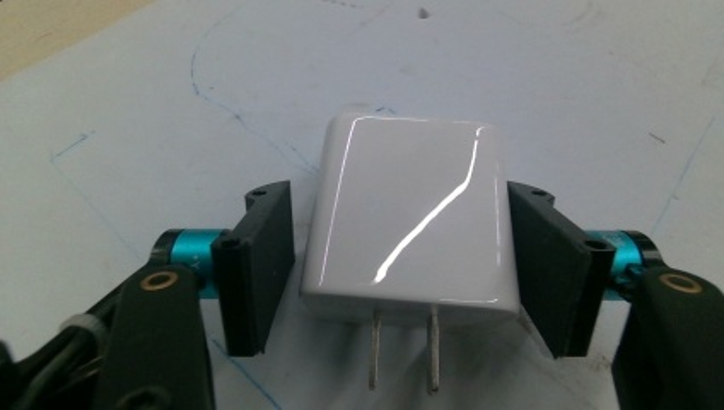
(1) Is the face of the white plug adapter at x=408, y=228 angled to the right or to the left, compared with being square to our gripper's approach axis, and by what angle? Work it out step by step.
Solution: Normal (right, down, forward): x=0.01, y=-0.43, z=-0.90
Fingers: x=0.00, y=-0.32, z=0.95
Result: To the right by 1 degree.
